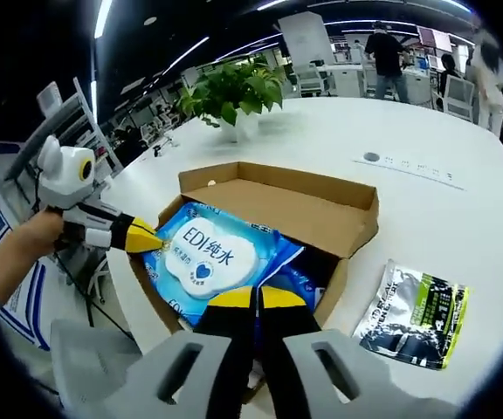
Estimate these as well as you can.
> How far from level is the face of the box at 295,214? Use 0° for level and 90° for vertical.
29°
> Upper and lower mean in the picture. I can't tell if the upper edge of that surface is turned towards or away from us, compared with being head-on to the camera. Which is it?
Away from us
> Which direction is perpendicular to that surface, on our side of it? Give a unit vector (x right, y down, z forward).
[0.01, -0.93, -0.37]
